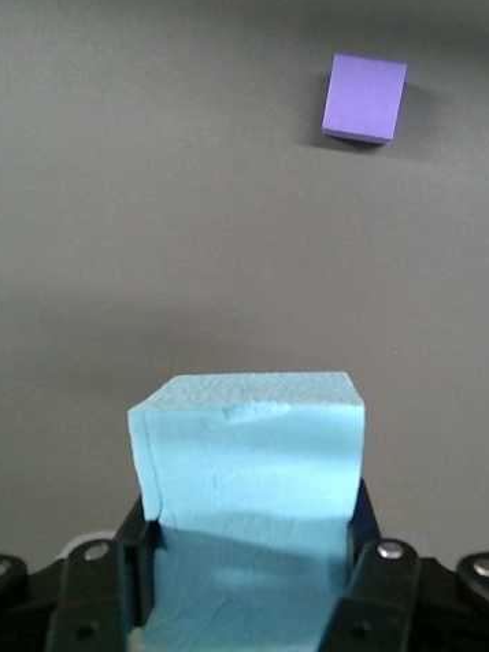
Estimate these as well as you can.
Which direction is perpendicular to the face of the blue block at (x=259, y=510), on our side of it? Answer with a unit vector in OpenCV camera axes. x=-0.06, y=0.07, z=-1.00
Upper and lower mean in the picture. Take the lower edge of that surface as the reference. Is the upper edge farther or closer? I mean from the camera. Closer
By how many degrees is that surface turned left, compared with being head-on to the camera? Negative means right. 2
